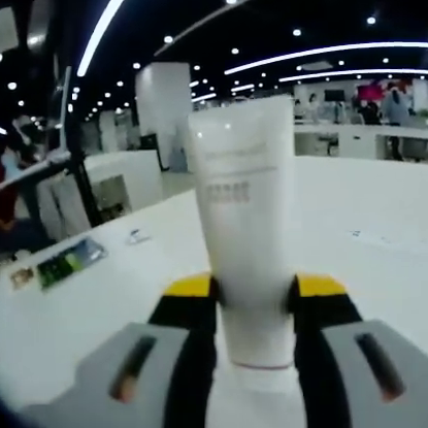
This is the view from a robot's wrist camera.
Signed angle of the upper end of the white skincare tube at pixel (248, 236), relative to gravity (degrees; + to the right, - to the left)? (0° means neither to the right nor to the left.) 1
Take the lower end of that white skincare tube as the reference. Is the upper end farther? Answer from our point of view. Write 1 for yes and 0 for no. 0
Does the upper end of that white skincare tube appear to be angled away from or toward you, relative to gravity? Away
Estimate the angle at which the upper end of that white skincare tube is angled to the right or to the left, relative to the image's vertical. 7 deg left
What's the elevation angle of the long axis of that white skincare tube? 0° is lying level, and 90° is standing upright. 81 deg
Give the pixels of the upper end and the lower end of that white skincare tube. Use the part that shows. (234, 98) and (265, 370)
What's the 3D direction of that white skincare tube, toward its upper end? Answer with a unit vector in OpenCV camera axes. [-0.13, -0.96, -0.26]
